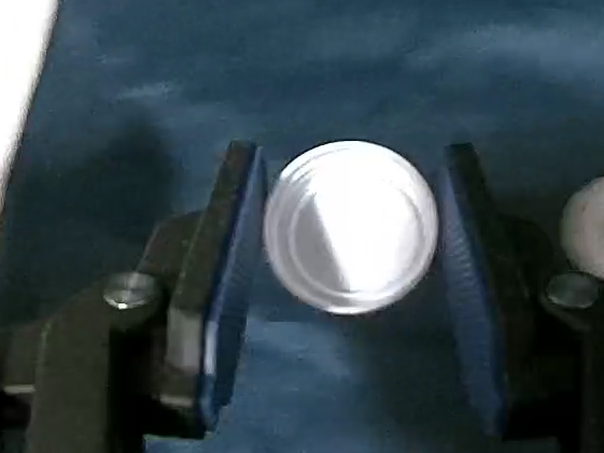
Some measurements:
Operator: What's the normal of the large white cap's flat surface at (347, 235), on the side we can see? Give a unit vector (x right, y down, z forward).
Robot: x=-0.18, y=0.15, z=-0.97
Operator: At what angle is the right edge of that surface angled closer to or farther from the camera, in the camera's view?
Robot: 6° closer
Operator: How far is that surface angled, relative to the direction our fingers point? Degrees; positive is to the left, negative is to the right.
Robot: 6
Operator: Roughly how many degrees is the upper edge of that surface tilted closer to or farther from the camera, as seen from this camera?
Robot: 10° closer
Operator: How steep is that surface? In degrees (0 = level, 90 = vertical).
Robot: 22°
